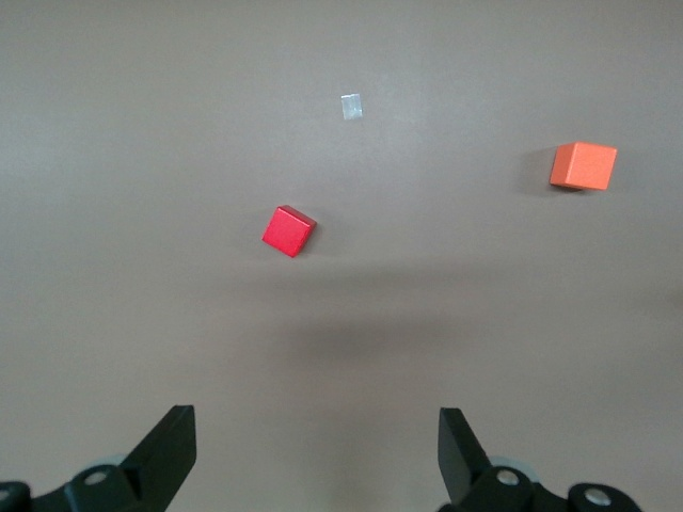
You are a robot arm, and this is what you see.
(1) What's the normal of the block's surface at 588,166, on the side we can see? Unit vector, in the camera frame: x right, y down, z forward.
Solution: (-0.10, 0.19, -0.98)
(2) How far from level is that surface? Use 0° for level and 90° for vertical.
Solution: 2 degrees
